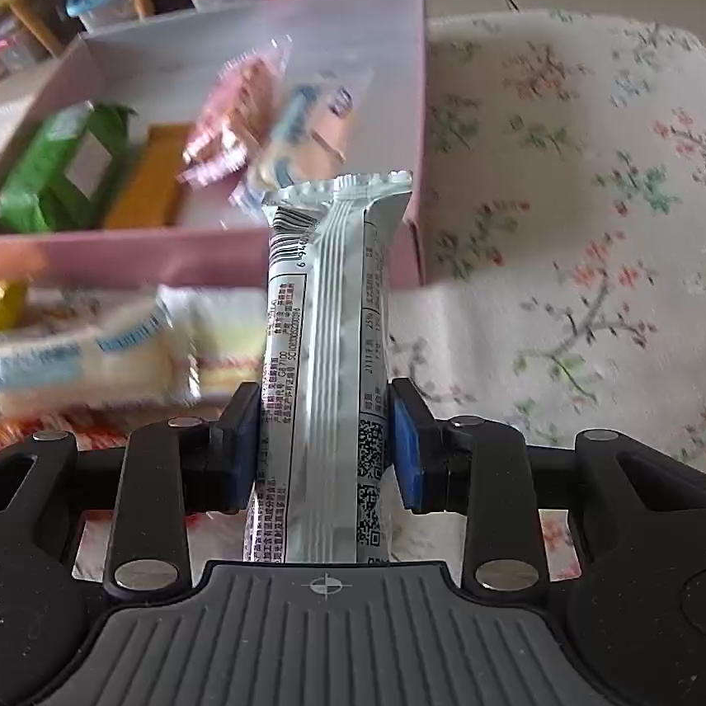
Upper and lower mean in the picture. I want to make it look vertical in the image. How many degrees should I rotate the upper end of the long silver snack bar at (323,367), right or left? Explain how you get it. Ends: upper (330,167); lower (316,566)
Result: turn it 2° left
